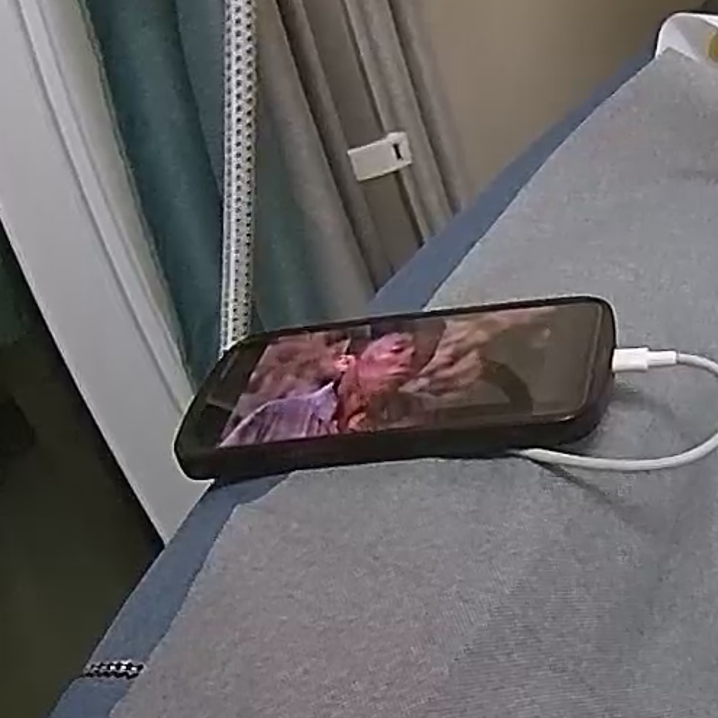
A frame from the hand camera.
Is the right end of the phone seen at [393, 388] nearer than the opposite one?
Yes
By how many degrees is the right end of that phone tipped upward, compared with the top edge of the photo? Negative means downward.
7
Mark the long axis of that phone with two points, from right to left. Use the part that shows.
[617, 364] and [172, 419]
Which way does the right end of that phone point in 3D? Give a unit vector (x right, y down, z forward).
(0.94, -0.10, -0.33)
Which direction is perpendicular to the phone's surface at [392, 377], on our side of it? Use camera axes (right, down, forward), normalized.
(-0.27, -0.82, -0.51)
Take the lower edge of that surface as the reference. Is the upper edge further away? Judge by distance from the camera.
Yes
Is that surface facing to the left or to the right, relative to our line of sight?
Left
